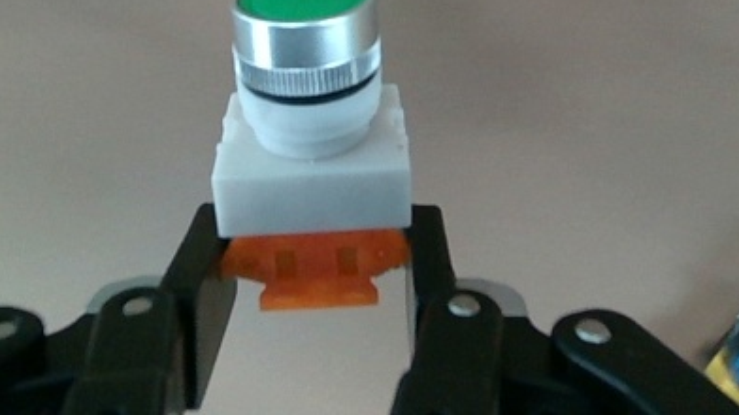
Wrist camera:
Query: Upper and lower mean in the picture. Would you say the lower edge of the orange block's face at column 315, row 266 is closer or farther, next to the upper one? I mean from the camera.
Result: farther
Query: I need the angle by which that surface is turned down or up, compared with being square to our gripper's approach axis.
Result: 1° down
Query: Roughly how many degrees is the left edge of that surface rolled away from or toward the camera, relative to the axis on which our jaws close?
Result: 2° away
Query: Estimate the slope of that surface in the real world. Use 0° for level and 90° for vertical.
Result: 16°
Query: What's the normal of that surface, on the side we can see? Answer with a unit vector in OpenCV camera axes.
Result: (-0.03, 0.42, -0.91)
